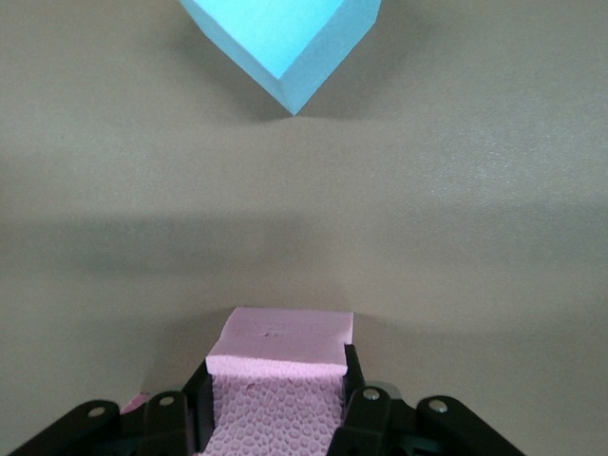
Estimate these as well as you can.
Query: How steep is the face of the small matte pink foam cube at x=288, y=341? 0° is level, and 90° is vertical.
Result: 89 degrees.
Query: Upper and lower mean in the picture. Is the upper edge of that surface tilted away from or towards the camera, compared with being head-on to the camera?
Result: Away.
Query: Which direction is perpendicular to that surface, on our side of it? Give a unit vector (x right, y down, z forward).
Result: x=0.06, y=-0.99, z=-0.09
